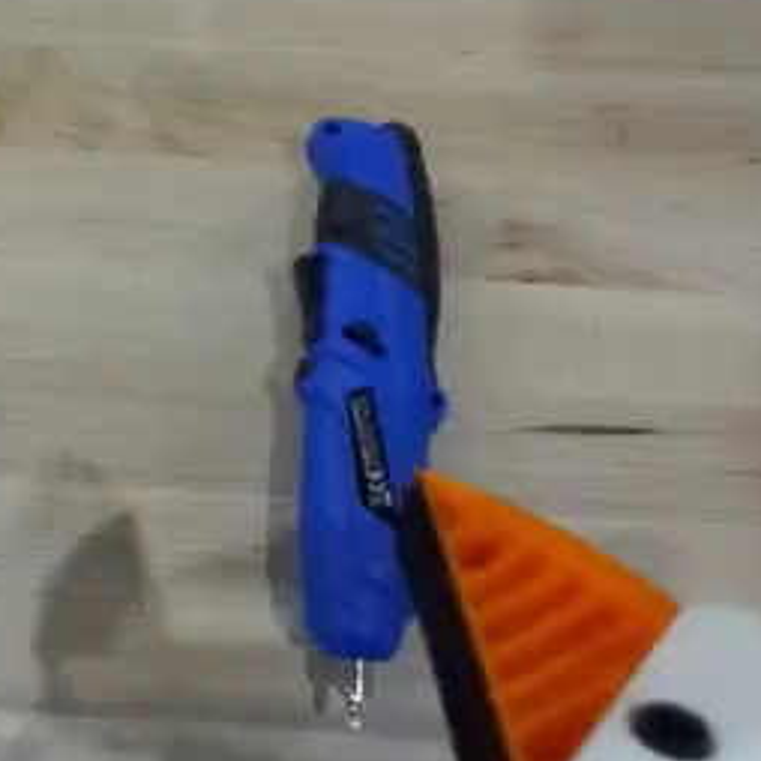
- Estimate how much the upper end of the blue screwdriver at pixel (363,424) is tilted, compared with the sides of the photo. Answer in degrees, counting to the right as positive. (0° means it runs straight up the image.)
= 4
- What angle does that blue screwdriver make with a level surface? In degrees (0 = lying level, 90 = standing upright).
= 2°
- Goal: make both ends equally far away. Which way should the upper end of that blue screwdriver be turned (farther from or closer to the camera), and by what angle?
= turn it 13° closer to the camera
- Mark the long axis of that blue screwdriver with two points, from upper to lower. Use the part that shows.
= (384,120) and (341,724)
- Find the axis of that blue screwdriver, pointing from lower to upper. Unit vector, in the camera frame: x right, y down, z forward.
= (0.06, -0.97, 0.25)
